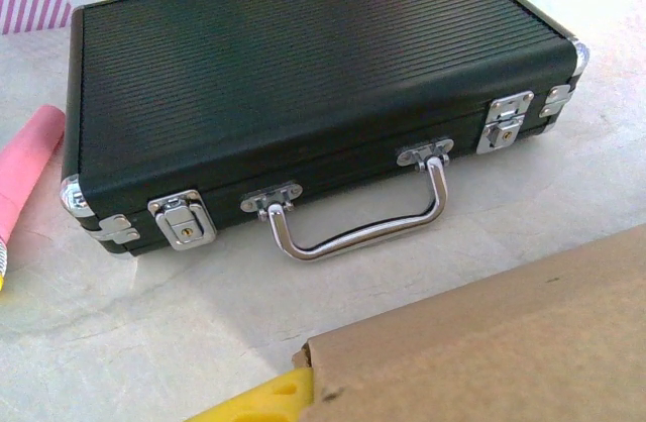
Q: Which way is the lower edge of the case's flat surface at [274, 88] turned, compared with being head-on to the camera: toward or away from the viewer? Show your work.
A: Normal (right, down, forward): (-0.07, -0.60, -0.80)
Result: toward the viewer
